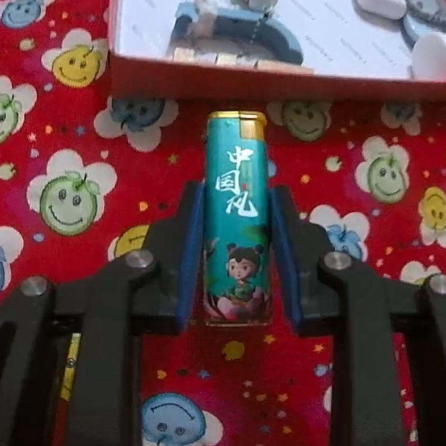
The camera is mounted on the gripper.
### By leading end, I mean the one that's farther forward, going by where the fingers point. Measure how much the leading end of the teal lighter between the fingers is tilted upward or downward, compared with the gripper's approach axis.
44° upward

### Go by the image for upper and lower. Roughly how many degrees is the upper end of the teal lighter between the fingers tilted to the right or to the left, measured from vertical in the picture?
2° to the right

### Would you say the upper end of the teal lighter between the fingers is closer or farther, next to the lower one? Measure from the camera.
farther

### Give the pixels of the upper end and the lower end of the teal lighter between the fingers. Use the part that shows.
(242, 111) and (233, 325)

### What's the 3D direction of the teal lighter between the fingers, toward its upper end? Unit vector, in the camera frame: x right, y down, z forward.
x=0.06, y=-0.98, z=0.20

